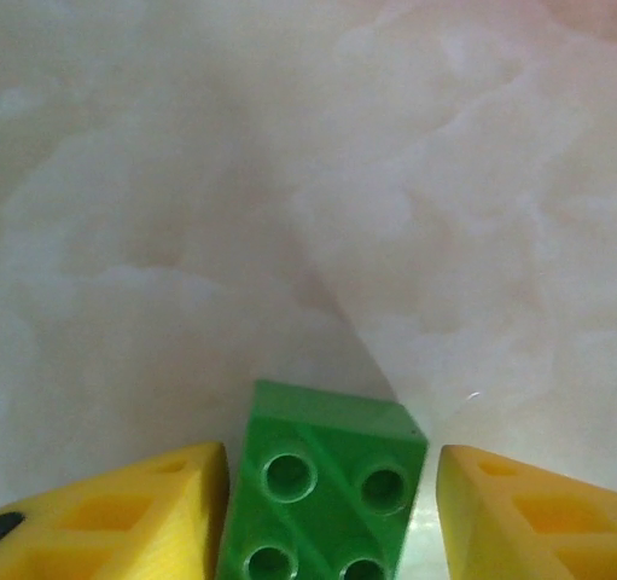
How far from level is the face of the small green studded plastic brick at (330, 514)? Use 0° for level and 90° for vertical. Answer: 4°.
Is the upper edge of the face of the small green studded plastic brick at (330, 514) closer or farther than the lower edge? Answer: Closer.
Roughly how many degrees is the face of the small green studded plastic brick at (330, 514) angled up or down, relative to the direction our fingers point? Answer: 21° up.
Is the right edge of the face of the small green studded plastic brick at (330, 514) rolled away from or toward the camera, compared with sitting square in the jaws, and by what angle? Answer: 3° away from the camera.
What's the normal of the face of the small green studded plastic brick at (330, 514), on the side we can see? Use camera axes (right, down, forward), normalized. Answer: [0.00, 0.07, -1.00]
